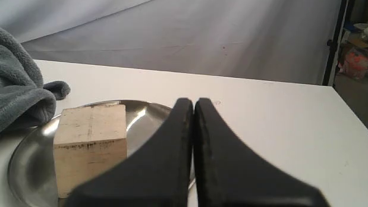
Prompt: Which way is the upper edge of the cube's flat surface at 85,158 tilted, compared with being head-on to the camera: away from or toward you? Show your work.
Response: Normal (right, down, forward): (0.18, 0.49, -0.85)
Result: Toward.

